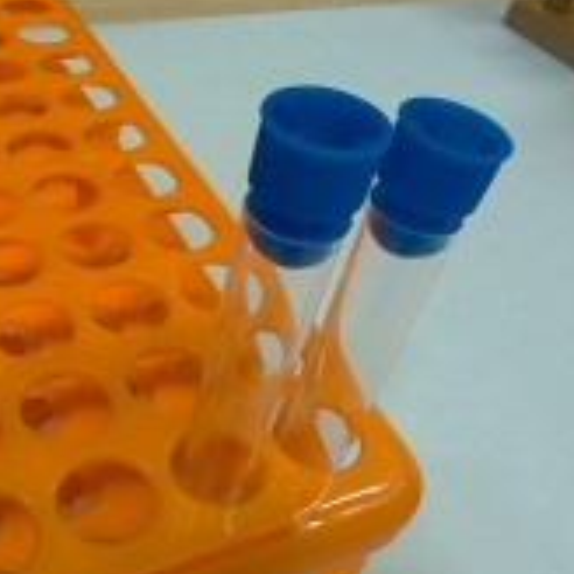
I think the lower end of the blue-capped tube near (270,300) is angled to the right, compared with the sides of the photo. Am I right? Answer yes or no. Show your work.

Ends: lower (208,502); upper (334,90)
Result: No

